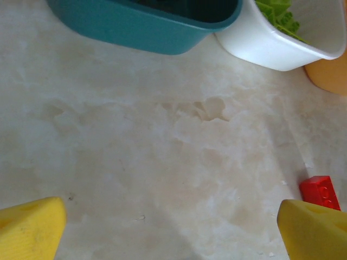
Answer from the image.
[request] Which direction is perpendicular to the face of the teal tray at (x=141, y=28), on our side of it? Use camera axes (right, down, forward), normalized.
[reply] [-0.04, 1.00, -0.02]
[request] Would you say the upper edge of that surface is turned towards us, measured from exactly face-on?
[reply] Yes.
